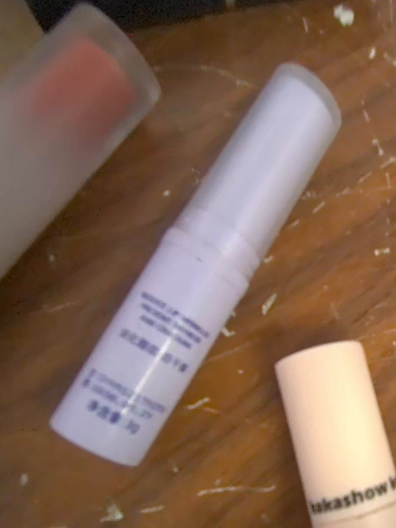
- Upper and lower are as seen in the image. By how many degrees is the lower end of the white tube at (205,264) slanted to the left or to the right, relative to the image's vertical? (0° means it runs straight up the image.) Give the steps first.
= Ends: lower (91,451); upper (318,79)
Result: left by 31°
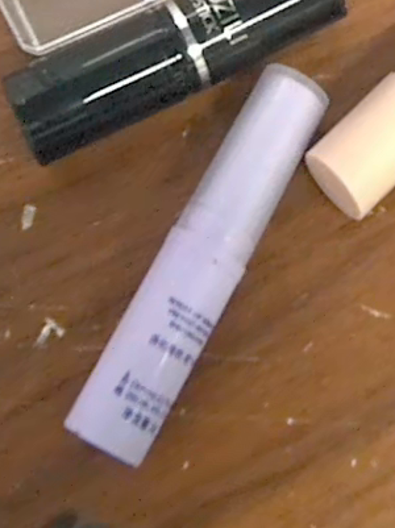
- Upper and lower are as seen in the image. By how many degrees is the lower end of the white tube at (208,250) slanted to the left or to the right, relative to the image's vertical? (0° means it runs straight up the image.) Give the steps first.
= Ends: lower (98,448); upper (305,76)
Result: left by 29°
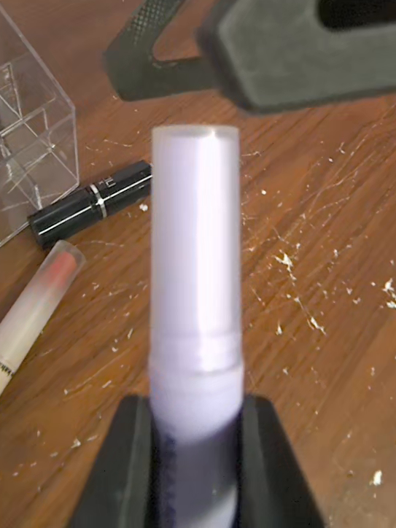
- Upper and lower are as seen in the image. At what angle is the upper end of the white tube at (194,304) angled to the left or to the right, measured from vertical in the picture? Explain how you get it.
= Ends: upper (193,125); lower (196,527)
Result: 0°
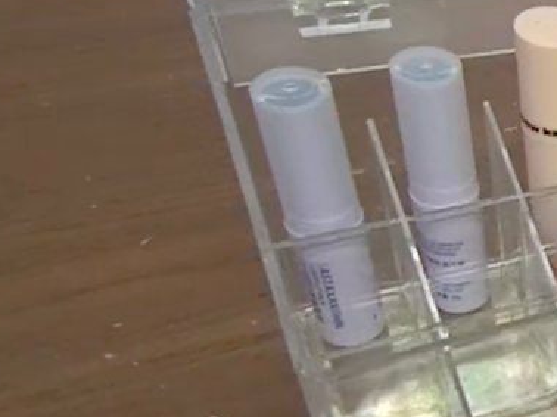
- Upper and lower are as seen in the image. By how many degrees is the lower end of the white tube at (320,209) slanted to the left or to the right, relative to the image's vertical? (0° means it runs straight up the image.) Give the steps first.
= Ends: lower (356,346); upper (282,66)
Result: right by 15°
